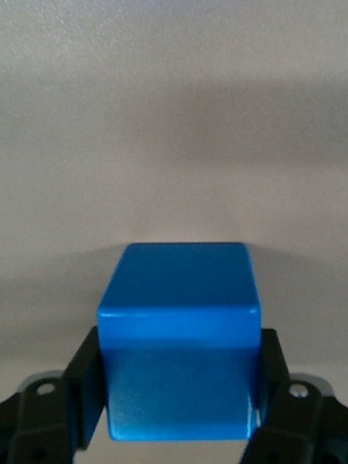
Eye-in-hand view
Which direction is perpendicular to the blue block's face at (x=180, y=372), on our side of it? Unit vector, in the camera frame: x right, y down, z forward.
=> [-0.08, 0.31, -0.95]
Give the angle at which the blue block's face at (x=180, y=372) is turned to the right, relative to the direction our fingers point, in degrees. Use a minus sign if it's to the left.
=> 0
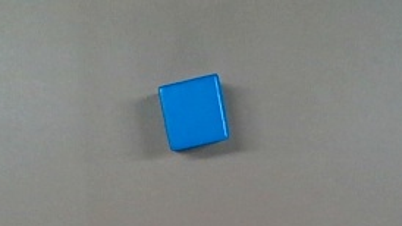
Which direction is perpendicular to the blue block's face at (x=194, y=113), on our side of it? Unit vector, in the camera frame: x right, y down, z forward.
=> [0.02, -0.07, -1.00]
